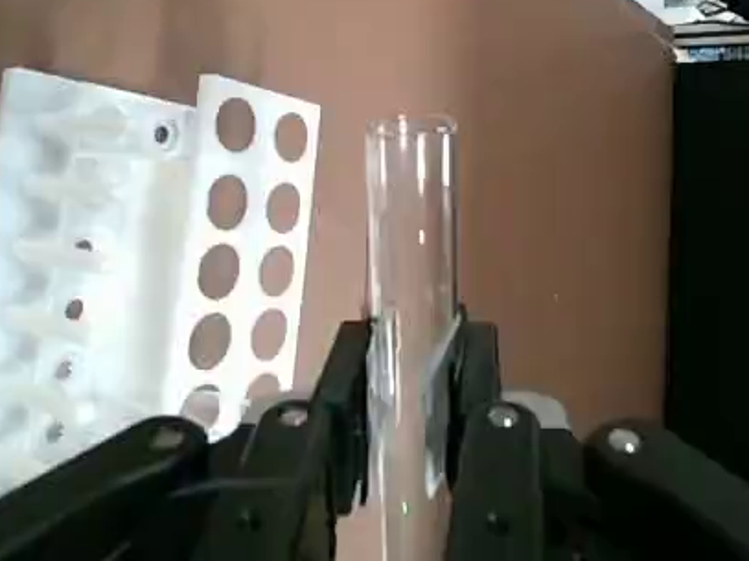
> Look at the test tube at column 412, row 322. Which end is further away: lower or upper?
Lower.
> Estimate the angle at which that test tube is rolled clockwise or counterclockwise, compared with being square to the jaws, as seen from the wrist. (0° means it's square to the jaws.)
1 degree CW.
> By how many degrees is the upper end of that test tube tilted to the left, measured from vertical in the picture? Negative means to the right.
-1
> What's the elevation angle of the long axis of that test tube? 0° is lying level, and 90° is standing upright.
2 degrees.
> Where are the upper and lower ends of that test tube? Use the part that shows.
column 416, row 116 and column 408, row 560
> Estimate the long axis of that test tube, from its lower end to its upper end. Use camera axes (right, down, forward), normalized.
[0.00, -0.97, -0.25]
